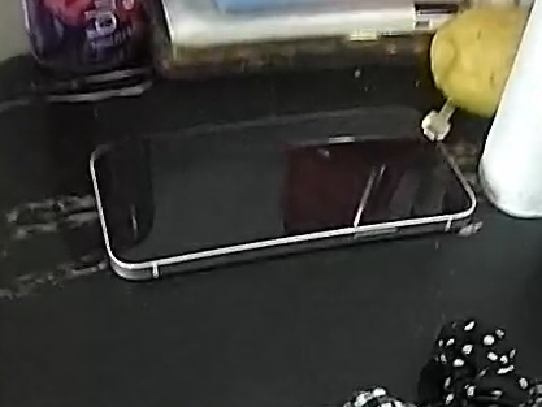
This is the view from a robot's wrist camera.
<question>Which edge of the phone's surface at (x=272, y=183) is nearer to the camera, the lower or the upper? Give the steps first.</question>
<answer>Normal (right, down, forward): x=0.06, y=-0.73, z=-0.69
Result: lower</answer>
